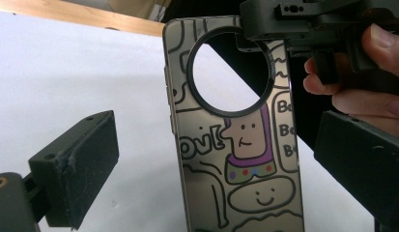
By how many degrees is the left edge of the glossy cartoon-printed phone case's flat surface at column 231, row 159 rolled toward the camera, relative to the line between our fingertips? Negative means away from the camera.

7

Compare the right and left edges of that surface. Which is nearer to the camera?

The left edge

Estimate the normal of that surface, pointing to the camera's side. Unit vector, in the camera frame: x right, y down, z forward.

x=0.15, y=0.02, z=-0.99

